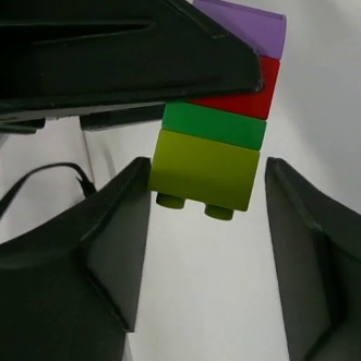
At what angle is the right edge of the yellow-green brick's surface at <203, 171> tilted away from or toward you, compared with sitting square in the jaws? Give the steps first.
Normal (right, down, forward): [-0.10, 0.21, -0.97]
Line between the fingertips: [1.00, 0.00, -0.07]
Result: 2 deg toward
